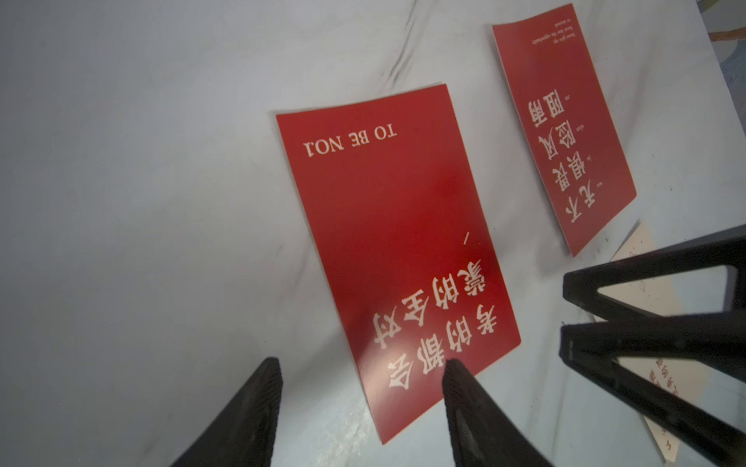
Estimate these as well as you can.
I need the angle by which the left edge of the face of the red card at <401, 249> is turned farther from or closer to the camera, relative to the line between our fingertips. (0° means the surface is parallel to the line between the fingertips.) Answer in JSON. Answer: {"direction": "closer", "degrees": 20}
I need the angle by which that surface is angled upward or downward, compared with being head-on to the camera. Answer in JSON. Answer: {"direction": "none", "degrees": 0}
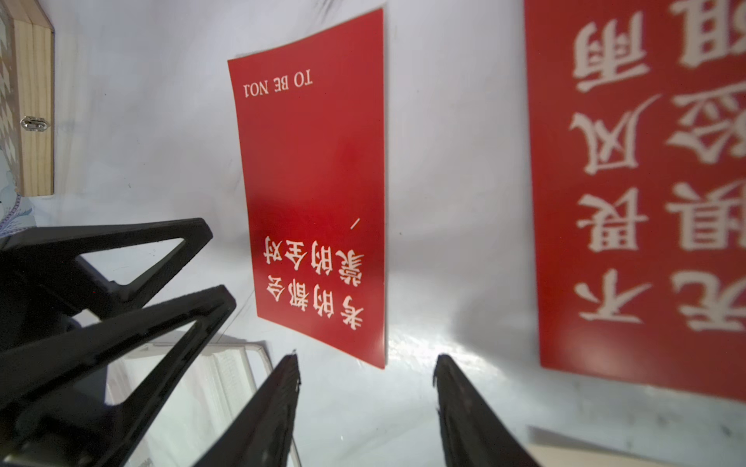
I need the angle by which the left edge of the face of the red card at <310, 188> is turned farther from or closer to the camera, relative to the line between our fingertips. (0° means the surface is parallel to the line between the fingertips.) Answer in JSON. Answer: {"direction": "farther", "degrees": 30}
